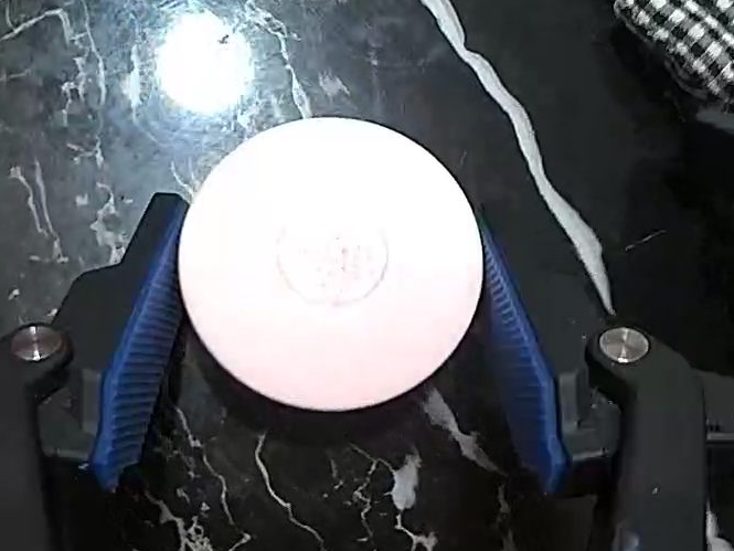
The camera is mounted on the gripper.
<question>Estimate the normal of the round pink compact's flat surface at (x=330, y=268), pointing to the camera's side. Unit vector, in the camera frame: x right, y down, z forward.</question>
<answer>[0.10, -0.09, -0.99]</answer>
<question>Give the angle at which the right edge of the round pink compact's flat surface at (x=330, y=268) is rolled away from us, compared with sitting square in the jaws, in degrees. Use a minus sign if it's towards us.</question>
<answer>2</answer>
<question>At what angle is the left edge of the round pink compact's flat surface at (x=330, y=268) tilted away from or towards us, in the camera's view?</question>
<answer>Towards by 3°.</answer>
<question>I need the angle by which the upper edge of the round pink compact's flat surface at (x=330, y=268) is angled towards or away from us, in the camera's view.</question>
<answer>Away by 6°.</answer>
